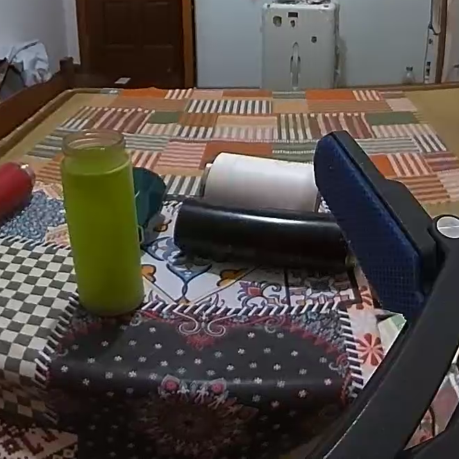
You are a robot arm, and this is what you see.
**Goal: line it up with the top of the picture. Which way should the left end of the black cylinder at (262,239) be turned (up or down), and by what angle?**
turn it 7° down

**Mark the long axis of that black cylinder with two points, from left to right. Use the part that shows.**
(174,224) and (349,247)

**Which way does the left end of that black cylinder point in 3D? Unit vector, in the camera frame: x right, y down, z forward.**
x=-0.96, y=-0.18, z=0.20

